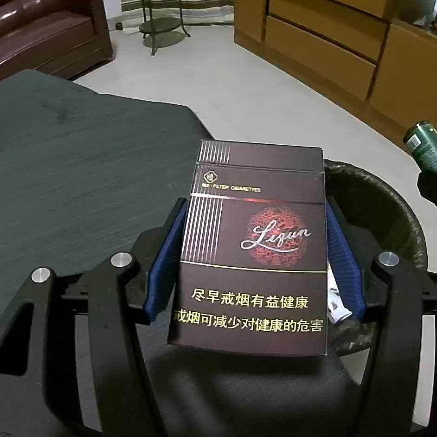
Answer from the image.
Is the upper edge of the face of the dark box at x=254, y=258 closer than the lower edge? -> no
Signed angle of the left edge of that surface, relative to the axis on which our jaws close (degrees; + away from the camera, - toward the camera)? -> 1
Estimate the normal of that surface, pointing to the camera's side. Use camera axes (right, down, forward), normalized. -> x=-0.11, y=-0.39, z=-0.91
